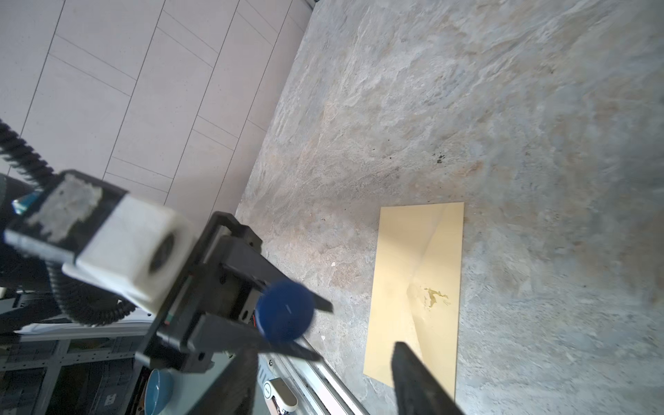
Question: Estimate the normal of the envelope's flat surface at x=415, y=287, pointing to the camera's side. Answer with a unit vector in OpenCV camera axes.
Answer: x=-0.64, y=-0.28, z=-0.72

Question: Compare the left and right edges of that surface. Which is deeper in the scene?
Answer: the left edge

